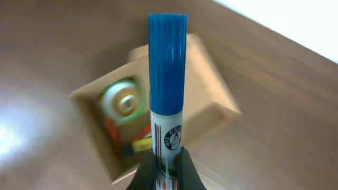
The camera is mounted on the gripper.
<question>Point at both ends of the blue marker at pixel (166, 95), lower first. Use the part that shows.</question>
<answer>(165, 177) and (166, 13)</answer>
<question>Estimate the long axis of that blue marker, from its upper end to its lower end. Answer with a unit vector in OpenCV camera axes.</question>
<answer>x=-0.01, y=0.95, z=0.31</answer>
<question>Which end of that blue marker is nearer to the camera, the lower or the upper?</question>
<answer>Upper</answer>
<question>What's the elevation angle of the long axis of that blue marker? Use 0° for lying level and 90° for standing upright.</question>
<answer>26 degrees</answer>
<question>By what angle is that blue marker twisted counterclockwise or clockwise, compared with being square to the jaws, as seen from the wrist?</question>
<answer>0 degrees</answer>
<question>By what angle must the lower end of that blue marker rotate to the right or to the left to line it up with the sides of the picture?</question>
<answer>0 degrees</answer>
